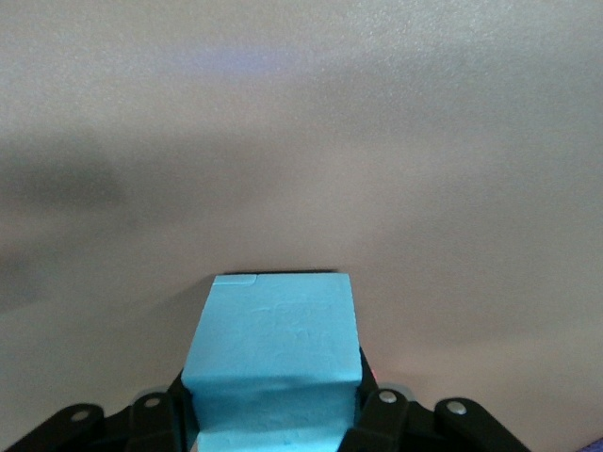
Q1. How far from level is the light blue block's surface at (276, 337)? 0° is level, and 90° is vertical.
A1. 81 degrees

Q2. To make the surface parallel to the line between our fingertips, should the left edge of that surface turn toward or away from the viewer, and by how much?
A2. turn it 3 degrees away from the viewer

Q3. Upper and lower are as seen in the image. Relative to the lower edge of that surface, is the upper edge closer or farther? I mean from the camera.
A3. farther

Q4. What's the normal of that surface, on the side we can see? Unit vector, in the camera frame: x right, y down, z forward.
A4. x=0.03, y=-0.88, z=-0.48

